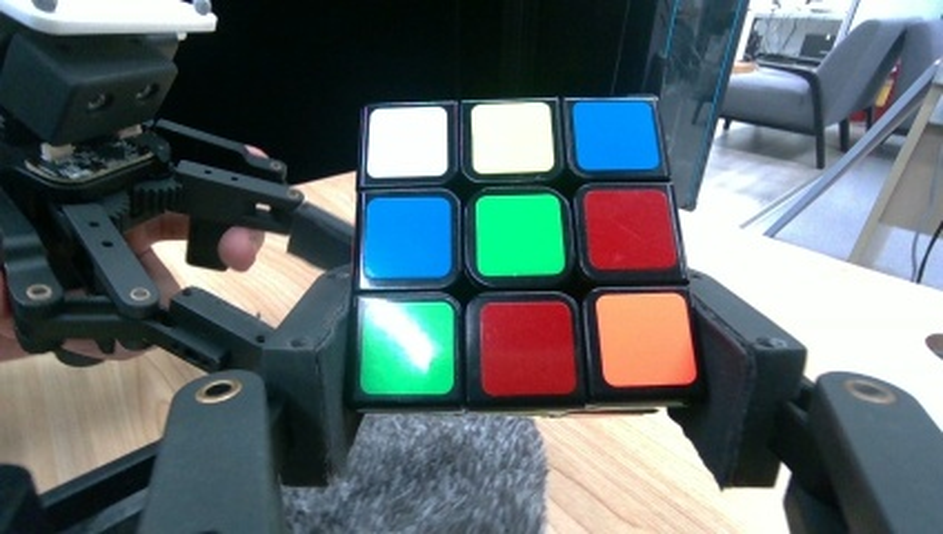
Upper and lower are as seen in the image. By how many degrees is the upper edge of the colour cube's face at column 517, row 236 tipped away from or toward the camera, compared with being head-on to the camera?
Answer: 22° away from the camera
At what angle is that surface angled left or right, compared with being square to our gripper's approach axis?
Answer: 3° left
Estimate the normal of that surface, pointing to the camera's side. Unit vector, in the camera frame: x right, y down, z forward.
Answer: (-0.03, -0.32, -0.95)
